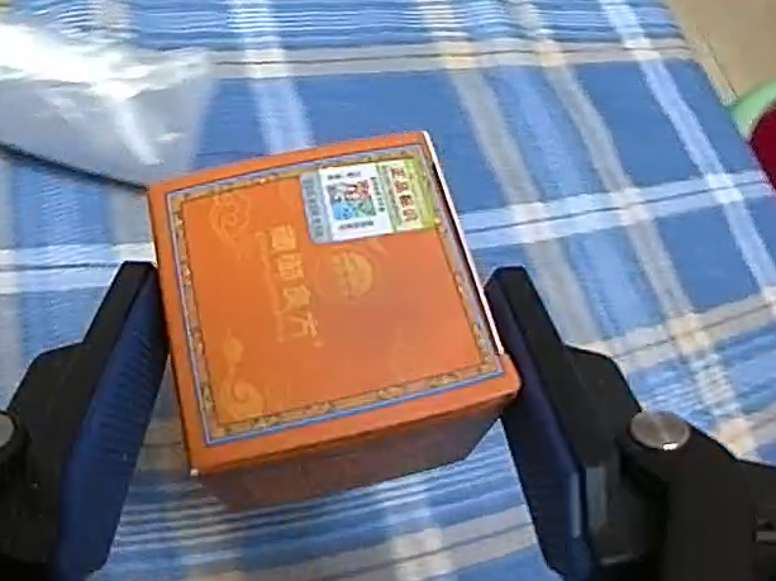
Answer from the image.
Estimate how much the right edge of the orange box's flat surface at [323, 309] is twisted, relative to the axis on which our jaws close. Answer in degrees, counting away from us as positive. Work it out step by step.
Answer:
Normal (right, down, forward): x=0.11, y=-0.39, z=-0.92
Line between the fingertips: x=1.00, y=-0.01, z=0.08
Result: 2
